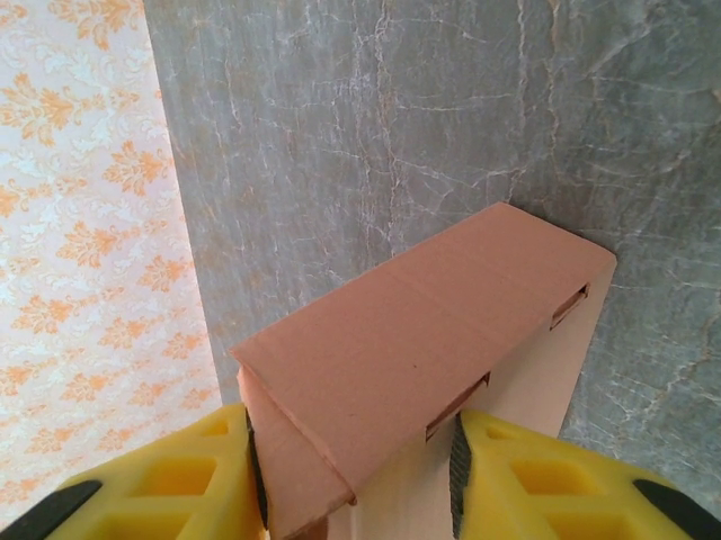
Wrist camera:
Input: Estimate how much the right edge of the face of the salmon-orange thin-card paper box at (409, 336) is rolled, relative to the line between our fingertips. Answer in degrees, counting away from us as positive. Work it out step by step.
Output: Normal (right, down, forward): [0.02, -0.78, -0.62]
Line between the fingertips: [1.00, 0.00, -0.01]
Result: 2
